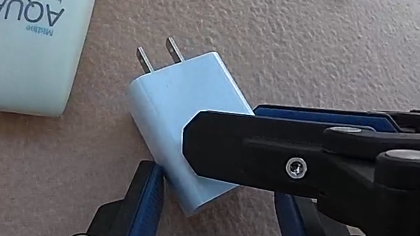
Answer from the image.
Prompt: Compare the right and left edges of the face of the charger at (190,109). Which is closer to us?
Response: the left edge

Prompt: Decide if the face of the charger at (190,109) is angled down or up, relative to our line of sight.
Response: up

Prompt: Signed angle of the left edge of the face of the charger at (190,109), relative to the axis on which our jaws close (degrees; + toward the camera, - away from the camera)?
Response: 18

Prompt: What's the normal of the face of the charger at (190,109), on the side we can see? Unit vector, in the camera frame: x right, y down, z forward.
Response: x=0.30, y=-0.25, z=-0.92

